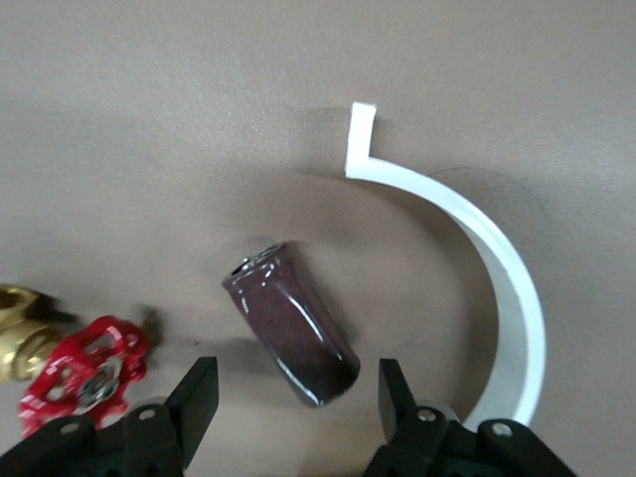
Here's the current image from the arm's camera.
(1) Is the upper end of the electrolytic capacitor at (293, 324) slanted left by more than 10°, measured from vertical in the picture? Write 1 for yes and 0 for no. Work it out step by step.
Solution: Ends: upper (249, 255); lower (338, 396)
Result: 1
